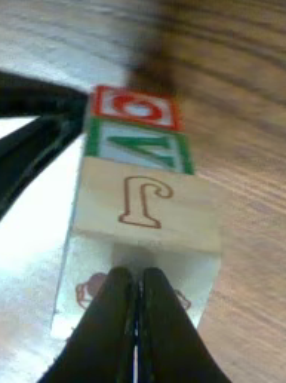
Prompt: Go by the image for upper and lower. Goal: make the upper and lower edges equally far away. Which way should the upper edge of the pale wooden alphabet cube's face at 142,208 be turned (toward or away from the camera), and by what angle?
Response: turn it 57° toward the camera

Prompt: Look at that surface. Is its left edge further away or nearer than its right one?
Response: nearer

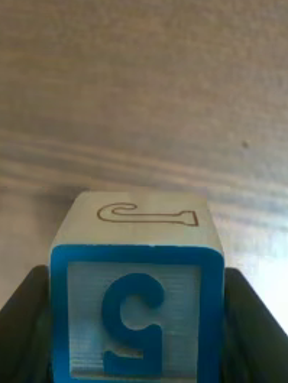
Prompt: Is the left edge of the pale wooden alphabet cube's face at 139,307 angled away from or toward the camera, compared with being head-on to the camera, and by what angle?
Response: 4° away

